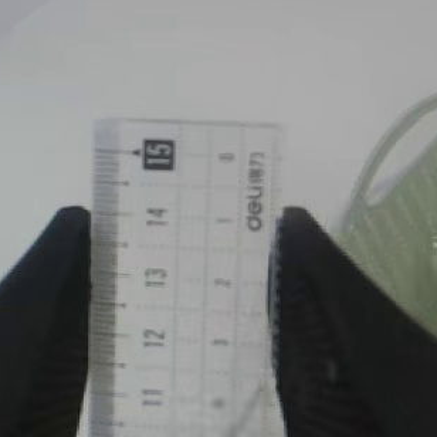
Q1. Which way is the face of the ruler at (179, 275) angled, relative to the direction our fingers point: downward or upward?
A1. up

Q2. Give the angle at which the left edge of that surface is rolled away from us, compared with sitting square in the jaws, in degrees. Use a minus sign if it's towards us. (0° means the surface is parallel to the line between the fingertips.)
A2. 3

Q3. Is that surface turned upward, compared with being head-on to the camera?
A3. no

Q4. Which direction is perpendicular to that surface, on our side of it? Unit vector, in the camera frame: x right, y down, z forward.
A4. x=0.02, y=0.22, z=-0.97

